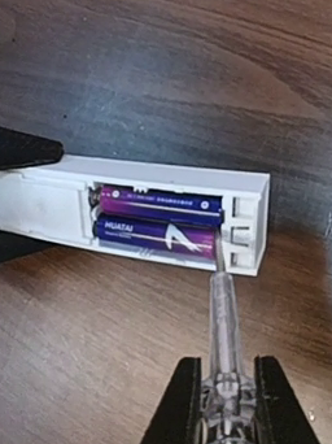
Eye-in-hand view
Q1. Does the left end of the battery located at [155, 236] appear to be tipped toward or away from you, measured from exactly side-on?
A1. Away from me.

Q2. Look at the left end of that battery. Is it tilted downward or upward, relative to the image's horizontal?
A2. Upward.

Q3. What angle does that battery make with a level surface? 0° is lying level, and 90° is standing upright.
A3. 5 degrees.

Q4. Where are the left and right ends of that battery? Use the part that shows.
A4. [94, 226] and [216, 245]

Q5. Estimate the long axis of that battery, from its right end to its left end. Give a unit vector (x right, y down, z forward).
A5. [-0.94, -0.13, 0.30]

